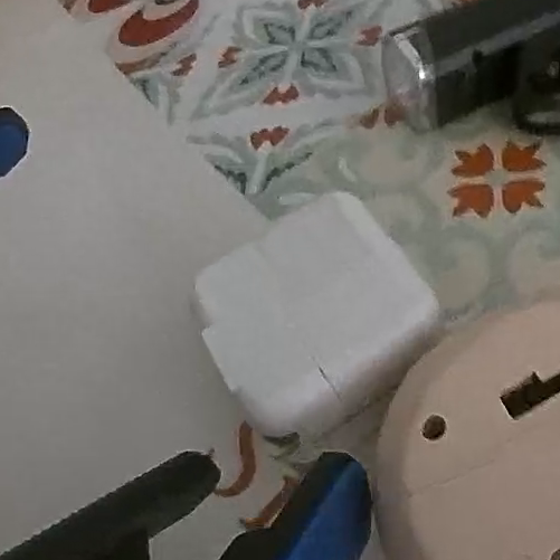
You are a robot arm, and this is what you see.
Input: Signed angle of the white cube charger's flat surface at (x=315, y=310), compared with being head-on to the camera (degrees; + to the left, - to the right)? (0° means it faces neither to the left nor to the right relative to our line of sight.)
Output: 18
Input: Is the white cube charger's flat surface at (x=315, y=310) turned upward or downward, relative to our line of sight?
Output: upward
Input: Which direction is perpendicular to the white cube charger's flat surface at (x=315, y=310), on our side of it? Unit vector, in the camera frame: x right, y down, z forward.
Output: x=-0.30, y=-0.55, z=-0.78
